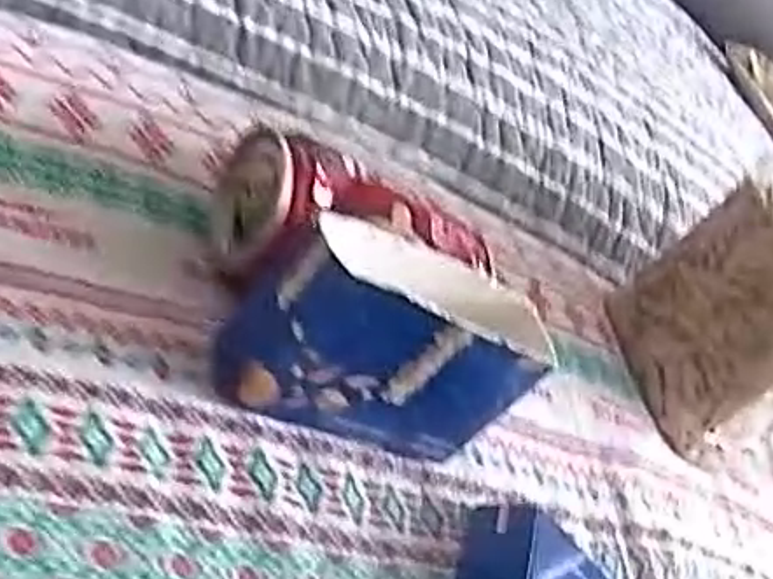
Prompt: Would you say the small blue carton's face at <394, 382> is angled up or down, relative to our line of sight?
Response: down

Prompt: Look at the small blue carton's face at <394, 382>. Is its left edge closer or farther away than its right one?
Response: closer

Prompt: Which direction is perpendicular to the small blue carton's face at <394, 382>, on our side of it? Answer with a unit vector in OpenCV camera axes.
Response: [0.31, 0.72, -0.62]

